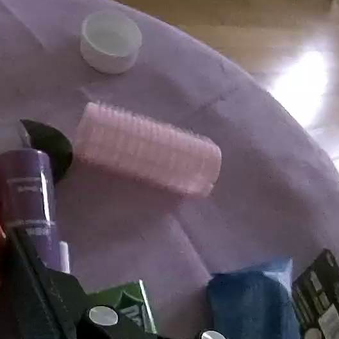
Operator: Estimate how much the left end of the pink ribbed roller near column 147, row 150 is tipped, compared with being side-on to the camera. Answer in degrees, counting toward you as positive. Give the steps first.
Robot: Ends: left column 75, row 126; right column 218, row 176
Axis, right to left (right, down, forward): x=-0.91, y=-0.30, z=-0.29
Result: 13
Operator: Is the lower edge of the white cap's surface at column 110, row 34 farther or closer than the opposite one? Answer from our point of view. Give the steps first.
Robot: Normal (right, down, forward): x=0.35, y=-0.44, z=-0.83
Result: Closer
